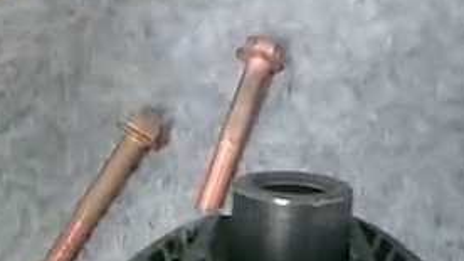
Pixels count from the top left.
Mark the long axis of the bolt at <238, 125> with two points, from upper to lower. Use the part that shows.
<269, 39> and <206, 211>
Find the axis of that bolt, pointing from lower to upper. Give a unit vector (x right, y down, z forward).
[0.34, -0.92, 0.18]
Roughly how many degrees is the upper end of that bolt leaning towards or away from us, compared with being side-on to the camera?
11° away from us
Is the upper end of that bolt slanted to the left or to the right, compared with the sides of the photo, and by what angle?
20° to the right
